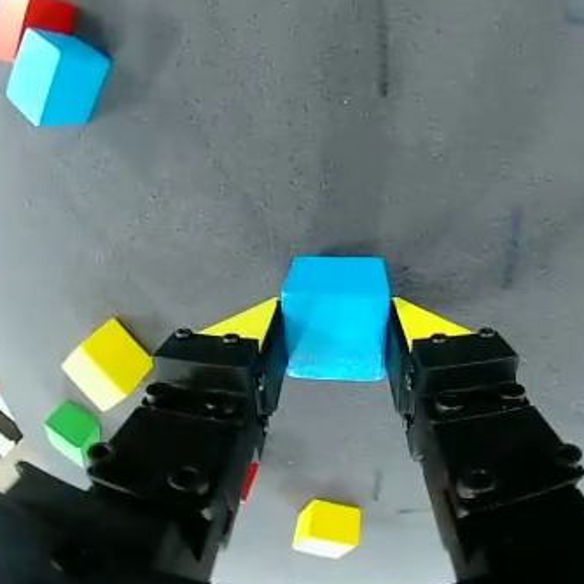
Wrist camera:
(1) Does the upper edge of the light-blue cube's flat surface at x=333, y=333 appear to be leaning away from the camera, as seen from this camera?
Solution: no
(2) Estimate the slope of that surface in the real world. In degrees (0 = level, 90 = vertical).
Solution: 2°
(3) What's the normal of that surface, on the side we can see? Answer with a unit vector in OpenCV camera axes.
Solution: [-0.18, 0.45, -0.87]
